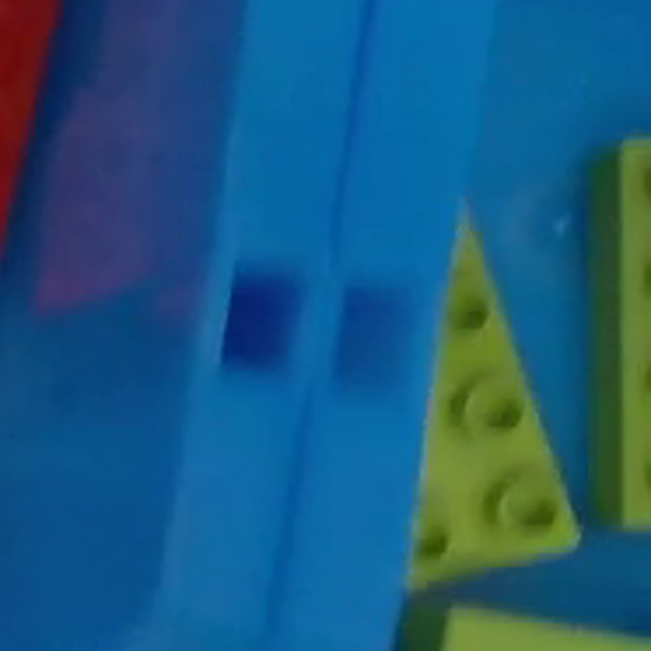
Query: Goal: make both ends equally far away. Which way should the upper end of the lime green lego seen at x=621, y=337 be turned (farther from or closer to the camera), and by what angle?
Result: turn it 7 deg closer to the camera
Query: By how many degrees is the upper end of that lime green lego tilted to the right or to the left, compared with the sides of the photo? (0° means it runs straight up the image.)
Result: 0 deg
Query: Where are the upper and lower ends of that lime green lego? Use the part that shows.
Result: x=621, y=142 and x=621, y=529
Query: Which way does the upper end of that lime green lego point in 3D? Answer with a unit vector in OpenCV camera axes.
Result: x=-0.02, y=-0.99, z=0.14
